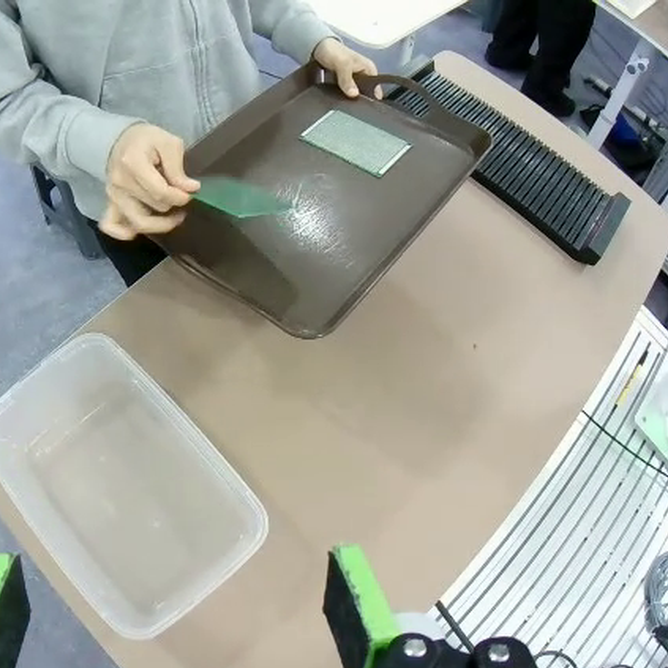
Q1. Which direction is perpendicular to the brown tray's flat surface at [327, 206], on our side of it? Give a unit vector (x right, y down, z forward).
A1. [0.03, -0.51, -0.86]

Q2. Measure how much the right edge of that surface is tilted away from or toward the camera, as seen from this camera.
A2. 0°.

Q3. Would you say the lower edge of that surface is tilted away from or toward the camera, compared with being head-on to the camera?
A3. Toward the camera.

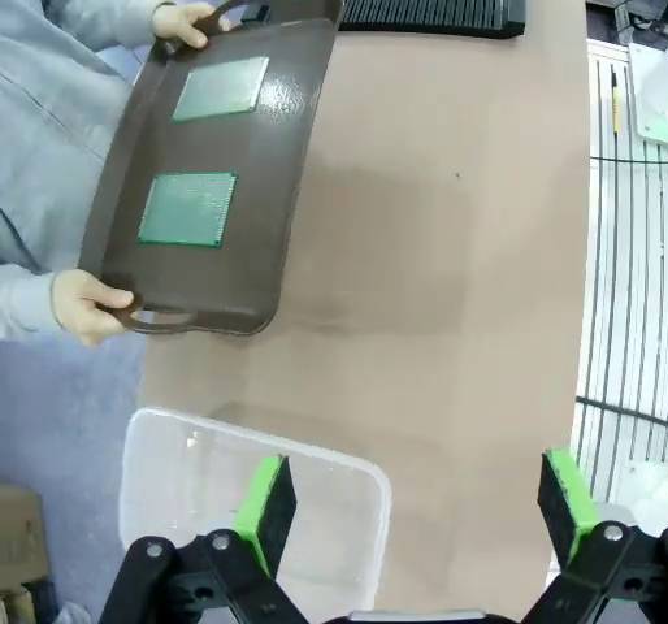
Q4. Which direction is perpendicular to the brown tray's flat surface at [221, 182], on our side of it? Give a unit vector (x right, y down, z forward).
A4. [-0.34, -0.17, -0.92]

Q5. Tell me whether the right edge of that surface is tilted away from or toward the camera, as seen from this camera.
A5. Toward the camera.

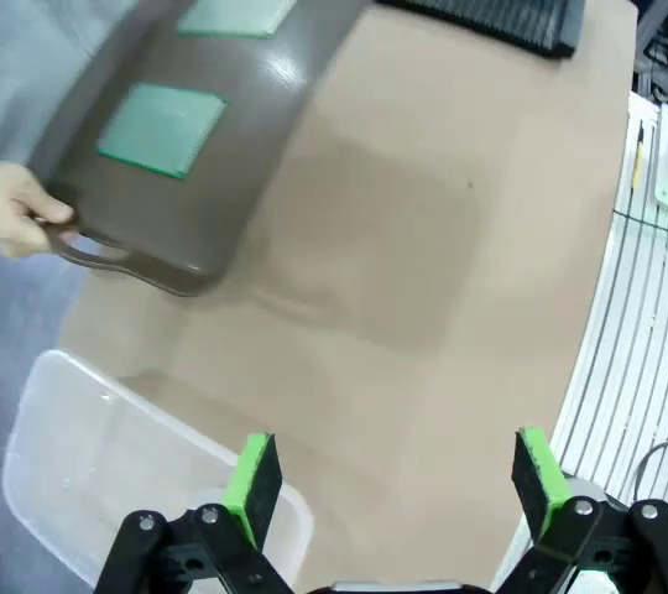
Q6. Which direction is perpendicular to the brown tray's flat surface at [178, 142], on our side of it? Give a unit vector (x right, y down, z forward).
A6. [-0.17, -0.21, -0.96]

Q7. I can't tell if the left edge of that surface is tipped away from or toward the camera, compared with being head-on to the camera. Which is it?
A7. Away from the camera.

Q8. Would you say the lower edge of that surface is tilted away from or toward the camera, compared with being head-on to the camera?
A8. Toward the camera.

